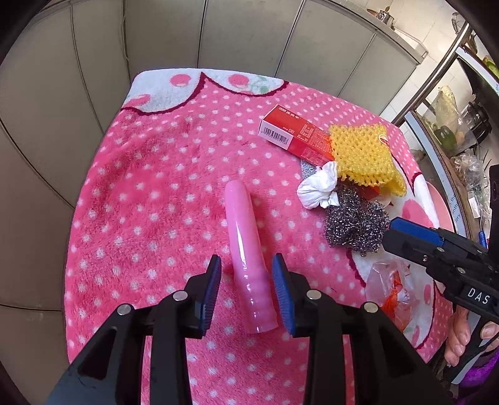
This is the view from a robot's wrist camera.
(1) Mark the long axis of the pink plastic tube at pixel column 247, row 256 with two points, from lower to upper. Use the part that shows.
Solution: column 262, row 332 and column 233, row 180
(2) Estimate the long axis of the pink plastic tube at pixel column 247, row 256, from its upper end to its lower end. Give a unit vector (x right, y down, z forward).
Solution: x=0.18, y=0.87, z=-0.45
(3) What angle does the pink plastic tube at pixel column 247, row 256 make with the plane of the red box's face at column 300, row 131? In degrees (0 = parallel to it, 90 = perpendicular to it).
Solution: 2 degrees
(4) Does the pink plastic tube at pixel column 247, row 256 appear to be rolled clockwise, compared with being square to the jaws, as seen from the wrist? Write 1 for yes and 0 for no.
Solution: 0
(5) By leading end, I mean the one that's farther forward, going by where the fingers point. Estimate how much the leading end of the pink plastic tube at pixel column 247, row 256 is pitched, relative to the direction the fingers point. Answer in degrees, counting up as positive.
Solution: 50
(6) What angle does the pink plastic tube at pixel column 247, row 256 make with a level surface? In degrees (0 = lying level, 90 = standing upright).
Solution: 3 degrees
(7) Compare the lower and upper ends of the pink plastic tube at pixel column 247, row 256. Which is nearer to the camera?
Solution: The lower end
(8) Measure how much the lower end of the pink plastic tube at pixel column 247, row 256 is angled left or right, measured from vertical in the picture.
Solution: 11 degrees right
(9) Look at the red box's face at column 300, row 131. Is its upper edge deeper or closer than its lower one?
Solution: Deeper
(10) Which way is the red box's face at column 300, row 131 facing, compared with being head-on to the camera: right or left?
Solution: Right
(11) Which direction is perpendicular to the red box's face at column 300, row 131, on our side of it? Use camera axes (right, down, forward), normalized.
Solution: x=0.20, y=-0.46, z=-0.87
